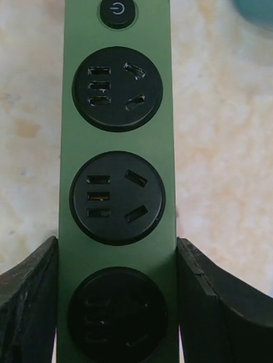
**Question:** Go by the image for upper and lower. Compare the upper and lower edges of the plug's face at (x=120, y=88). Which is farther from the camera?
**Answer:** upper

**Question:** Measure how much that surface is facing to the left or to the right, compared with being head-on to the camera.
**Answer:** 2 deg right

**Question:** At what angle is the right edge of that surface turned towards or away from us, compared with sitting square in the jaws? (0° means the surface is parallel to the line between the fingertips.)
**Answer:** 2 deg away

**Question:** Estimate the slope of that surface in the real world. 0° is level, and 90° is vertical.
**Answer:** 45 deg

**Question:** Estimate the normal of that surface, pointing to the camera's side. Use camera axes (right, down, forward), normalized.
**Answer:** [0.07, -0.21, -0.97]

